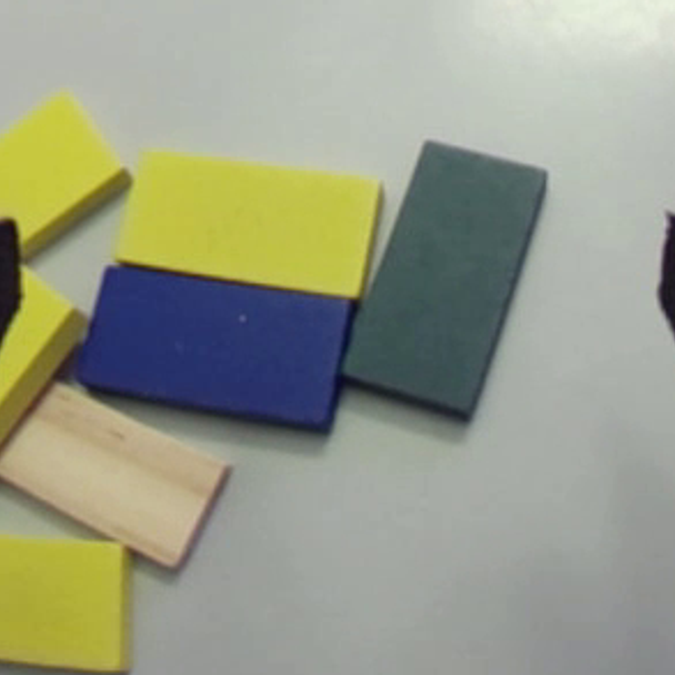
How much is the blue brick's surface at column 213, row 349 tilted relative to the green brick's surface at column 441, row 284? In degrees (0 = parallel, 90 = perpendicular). 2 degrees
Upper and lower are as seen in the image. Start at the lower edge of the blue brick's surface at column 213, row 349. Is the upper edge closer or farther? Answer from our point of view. farther
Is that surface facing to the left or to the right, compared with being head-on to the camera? left
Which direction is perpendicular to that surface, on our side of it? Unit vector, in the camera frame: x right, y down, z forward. [-0.14, -0.23, -0.96]
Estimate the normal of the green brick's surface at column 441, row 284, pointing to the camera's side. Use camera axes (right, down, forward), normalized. [-0.11, -0.24, -0.97]
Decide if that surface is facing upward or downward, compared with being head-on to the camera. up
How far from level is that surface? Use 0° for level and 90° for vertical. 3 degrees
